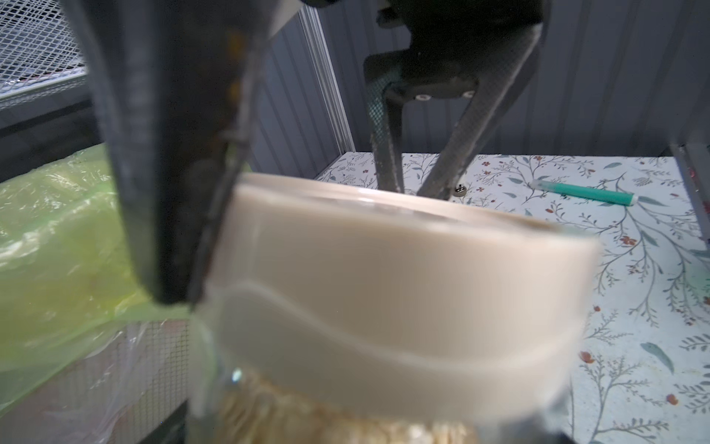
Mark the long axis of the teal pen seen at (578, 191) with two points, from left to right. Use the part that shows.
(530, 182) and (636, 201)
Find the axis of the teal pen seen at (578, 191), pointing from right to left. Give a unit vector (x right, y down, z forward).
x=-0.60, y=-0.29, z=0.75
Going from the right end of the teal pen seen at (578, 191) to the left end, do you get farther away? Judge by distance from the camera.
yes
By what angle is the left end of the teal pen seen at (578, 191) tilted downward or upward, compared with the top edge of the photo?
10 degrees up
